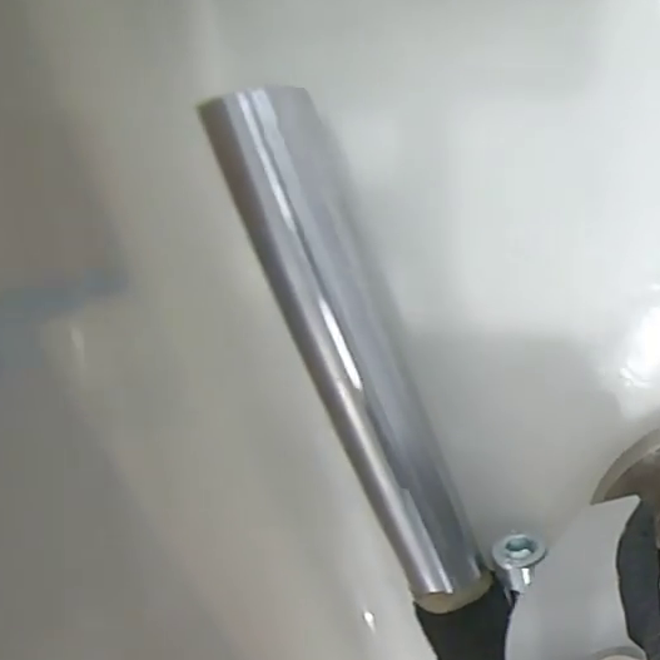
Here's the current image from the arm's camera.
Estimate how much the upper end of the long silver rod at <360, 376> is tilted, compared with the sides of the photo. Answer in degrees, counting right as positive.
-22
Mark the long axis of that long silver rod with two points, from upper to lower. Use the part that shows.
<247, 89> and <457, 597>
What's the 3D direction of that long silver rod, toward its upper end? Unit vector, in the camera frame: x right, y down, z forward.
[-0.31, -0.95, -0.06]
